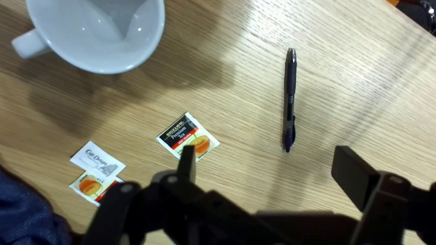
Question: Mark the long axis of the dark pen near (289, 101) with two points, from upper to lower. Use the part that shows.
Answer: (291, 48) and (288, 152)

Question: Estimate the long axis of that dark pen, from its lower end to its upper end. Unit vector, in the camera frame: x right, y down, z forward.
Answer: x=-0.11, y=-0.88, z=-0.45

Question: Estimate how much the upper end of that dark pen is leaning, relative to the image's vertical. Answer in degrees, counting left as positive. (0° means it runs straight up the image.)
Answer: -1

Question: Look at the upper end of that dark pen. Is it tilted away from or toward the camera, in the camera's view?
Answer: Toward.

